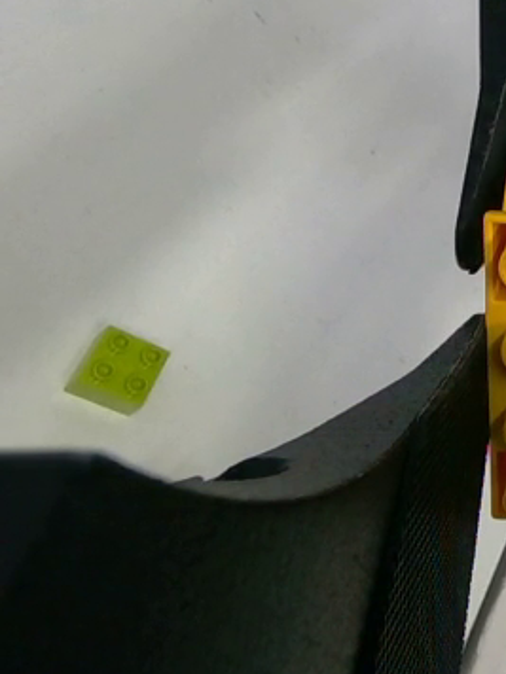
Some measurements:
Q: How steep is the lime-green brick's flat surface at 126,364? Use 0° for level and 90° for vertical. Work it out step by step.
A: Normal (right, down, forward): x=0.43, y=-0.29, z=-0.85
Up: x=0.42, y=-0.29, z=-0.86
Result: 1°
